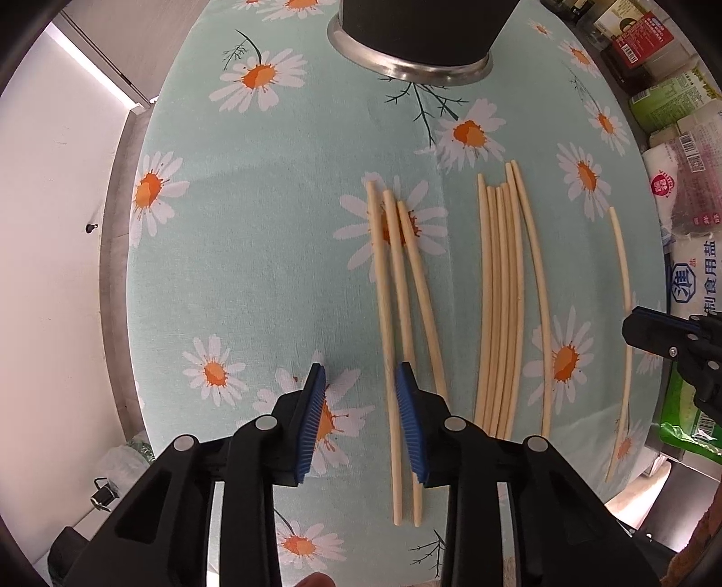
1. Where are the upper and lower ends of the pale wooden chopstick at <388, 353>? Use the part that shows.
<371, 180> and <399, 525>
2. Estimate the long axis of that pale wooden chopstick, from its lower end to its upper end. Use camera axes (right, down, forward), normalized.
x=-0.09, y=-1.00, z=0.02
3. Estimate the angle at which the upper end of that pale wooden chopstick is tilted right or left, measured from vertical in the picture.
5° left
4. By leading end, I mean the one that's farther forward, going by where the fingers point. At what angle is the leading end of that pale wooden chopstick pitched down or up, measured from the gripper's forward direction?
75° up
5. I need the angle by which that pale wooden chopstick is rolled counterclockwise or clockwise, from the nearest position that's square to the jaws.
6° counterclockwise
